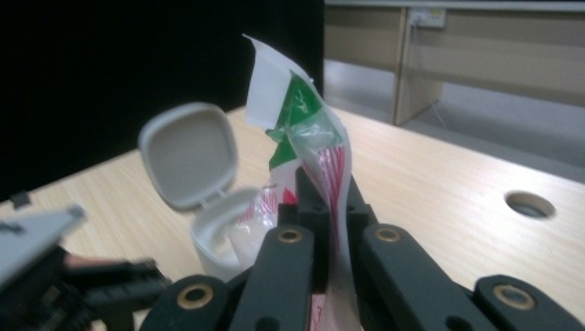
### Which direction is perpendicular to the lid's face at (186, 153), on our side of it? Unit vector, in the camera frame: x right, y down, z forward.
(0.70, 0.33, -0.63)

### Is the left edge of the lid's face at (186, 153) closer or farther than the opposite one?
closer

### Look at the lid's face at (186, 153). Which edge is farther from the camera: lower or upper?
lower

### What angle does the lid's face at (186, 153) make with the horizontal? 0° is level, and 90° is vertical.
89 degrees

